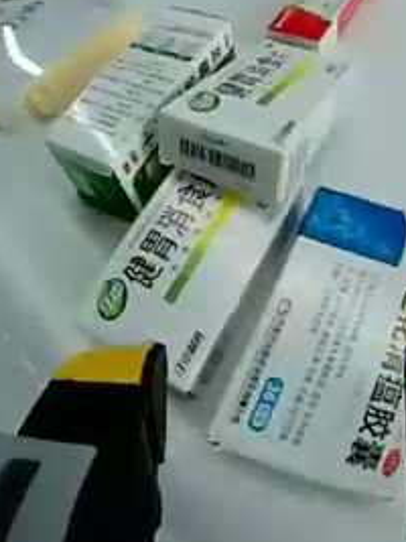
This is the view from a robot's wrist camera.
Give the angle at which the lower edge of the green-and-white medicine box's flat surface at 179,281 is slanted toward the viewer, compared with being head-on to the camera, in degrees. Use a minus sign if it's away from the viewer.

20

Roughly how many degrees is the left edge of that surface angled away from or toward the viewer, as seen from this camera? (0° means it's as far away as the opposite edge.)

Away from the viewer by 14 degrees

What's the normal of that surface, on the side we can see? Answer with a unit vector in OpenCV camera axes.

(-0.18, -0.35, -0.92)

